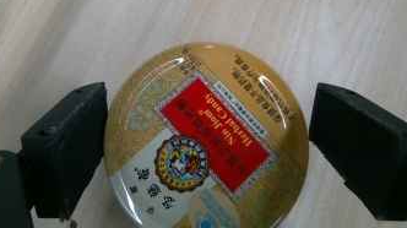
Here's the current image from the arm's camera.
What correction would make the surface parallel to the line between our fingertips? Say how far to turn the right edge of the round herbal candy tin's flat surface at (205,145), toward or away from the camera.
turn it toward the camera by 3 degrees
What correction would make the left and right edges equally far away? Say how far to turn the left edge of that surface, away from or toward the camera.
turn it away from the camera by 7 degrees
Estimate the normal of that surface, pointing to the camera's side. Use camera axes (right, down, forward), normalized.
x=0.12, y=-0.11, z=-0.99
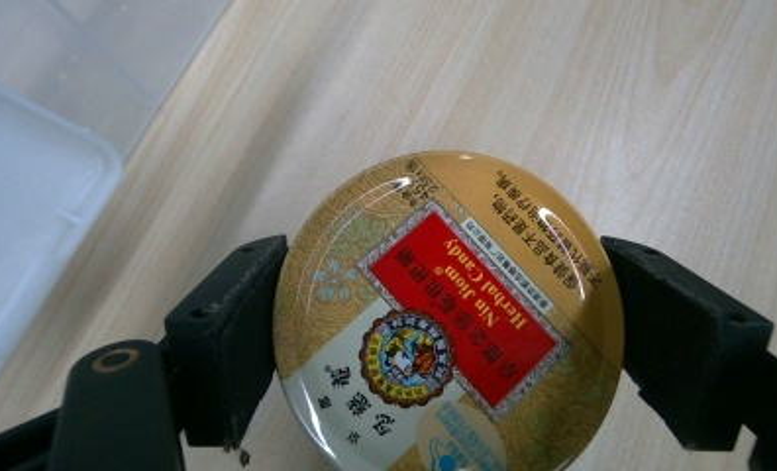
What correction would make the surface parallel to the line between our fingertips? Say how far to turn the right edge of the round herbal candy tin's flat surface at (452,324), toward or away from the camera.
0 degrees
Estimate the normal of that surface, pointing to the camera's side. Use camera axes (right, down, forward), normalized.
x=-0.03, y=-0.12, z=-0.99
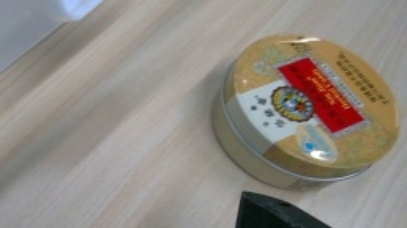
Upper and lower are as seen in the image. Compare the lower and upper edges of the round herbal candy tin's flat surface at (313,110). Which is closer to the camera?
the lower edge
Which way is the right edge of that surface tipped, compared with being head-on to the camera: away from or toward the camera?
away from the camera
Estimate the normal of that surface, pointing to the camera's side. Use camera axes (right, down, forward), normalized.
x=0.36, y=-0.57, z=-0.74
